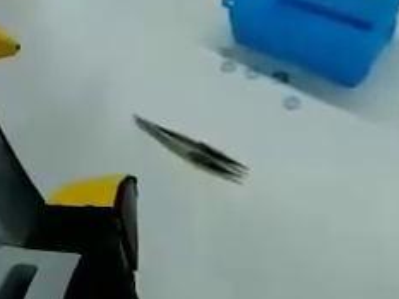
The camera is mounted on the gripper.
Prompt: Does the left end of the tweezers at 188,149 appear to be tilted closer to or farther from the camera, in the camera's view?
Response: Farther

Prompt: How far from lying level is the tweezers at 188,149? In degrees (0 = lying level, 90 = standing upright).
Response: 0°

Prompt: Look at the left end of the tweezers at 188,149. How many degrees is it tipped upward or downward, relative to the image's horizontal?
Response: Up by 27°

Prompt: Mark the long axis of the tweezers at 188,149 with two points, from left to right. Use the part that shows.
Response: 133,119 and 245,175

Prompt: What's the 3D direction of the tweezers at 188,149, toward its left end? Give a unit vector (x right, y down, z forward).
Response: x=-0.79, y=-0.36, z=0.49

